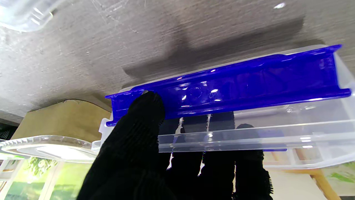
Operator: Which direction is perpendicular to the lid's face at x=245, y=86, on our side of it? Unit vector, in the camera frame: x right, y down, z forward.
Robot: (-0.36, 0.08, -0.93)
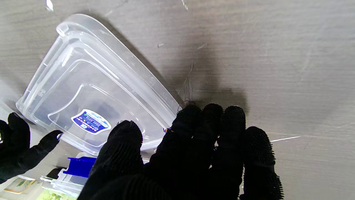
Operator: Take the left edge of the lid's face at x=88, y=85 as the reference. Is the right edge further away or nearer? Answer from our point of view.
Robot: Nearer
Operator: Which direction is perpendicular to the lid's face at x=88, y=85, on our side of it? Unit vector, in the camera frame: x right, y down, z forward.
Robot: (-0.20, 0.68, -0.71)
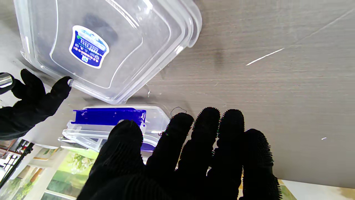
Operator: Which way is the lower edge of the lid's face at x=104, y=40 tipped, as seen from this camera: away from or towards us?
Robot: Away from us
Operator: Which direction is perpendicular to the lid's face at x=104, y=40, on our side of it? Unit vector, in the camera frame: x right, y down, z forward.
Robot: (-0.17, 0.82, -0.55)
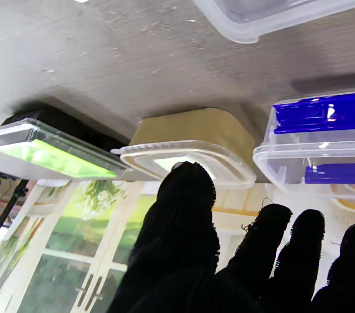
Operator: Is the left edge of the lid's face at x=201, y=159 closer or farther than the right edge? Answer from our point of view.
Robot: Farther
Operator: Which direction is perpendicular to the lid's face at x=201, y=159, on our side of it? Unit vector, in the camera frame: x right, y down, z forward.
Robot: (-0.32, 0.90, -0.30)
